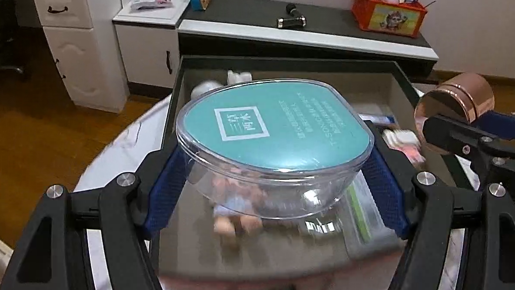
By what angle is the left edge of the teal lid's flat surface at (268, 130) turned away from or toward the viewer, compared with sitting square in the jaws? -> 3 degrees toward
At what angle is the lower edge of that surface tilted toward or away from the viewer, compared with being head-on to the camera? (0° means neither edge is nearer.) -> 46 degrees toward
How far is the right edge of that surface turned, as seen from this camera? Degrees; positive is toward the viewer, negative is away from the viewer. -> -5
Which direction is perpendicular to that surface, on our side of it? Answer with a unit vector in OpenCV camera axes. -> [0.04, -0.68, -0.74]
